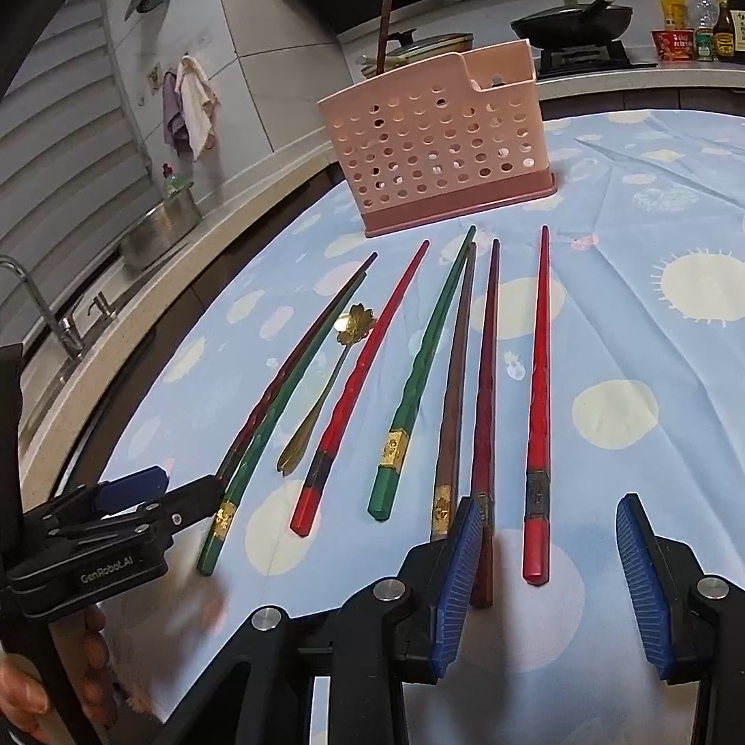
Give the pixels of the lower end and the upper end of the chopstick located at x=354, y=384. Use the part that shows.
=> x=297, y=535 and x=427, y=241
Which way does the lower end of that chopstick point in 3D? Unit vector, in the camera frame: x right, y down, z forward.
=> x=-0.31, y=0.70, z=-0.65
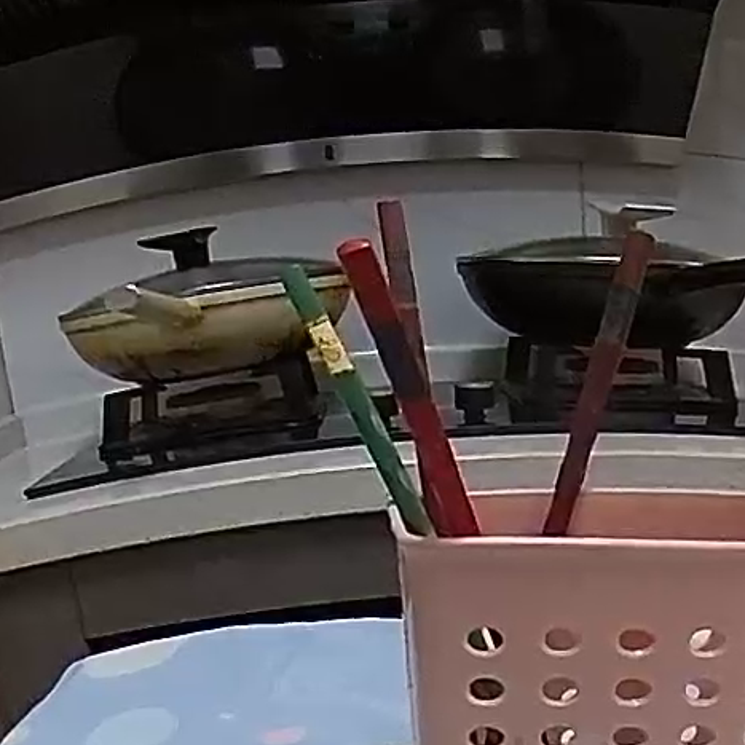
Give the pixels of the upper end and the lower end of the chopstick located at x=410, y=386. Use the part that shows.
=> x=355, y=238 and x=463, y=538
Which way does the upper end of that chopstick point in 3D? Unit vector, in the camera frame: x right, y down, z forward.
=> x=-0.31, y=-0.85, z=-0.42
